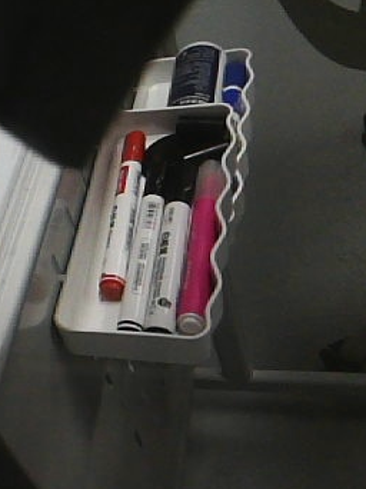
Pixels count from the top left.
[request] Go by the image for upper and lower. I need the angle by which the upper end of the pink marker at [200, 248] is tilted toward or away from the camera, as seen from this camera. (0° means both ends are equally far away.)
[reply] away by 41°
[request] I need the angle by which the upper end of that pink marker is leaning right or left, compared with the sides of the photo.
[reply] right by 8°
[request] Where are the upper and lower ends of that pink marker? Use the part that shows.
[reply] [213, 160] and [189, 334]
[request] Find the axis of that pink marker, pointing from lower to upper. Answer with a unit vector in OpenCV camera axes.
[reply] x=0.11, y=-0.75, z=0.65
